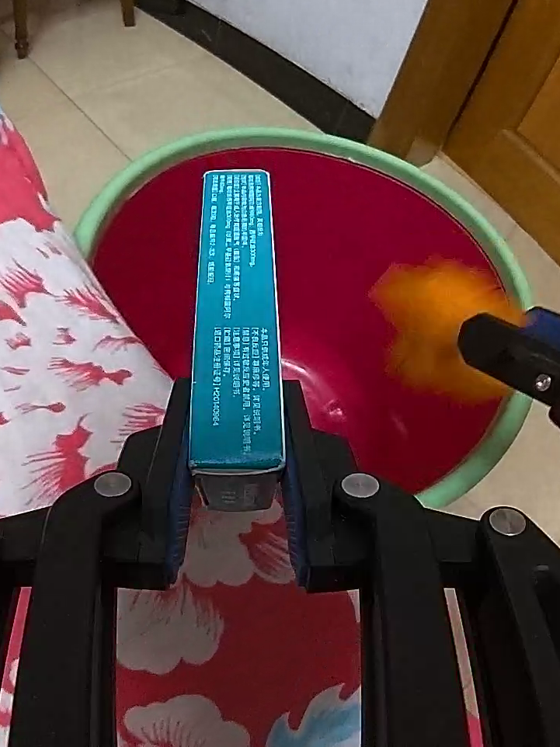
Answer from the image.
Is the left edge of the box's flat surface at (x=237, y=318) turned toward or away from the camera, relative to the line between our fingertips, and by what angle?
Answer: 2 deg away from the camera
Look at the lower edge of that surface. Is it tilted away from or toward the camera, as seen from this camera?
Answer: Toward the camera
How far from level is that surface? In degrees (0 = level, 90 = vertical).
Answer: 11 deg
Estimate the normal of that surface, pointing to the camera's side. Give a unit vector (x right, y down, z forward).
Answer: [0.05, -0.42, -0.91]
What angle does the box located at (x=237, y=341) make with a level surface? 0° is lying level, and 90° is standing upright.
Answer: 1 deg
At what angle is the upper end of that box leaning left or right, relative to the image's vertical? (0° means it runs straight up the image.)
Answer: 0 deg
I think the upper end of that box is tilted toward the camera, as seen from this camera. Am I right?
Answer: No
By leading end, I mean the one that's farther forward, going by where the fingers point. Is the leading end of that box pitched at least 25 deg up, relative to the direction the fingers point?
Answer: Yes
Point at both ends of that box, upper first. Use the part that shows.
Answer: (x=238, y=169) and (x=236, y=512)
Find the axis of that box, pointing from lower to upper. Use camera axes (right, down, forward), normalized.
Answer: [-0.04, -0.91, 0.42]
